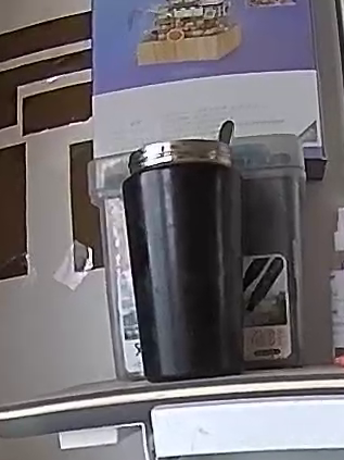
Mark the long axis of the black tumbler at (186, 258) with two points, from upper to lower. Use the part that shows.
(177, 140) and (196, 378)
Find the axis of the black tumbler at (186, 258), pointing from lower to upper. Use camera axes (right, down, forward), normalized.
(-0.09, -0.98, 0.17)
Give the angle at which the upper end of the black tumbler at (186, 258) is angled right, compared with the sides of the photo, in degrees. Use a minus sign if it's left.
-5
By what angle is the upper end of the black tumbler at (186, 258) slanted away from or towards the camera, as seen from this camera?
7° away from the camera
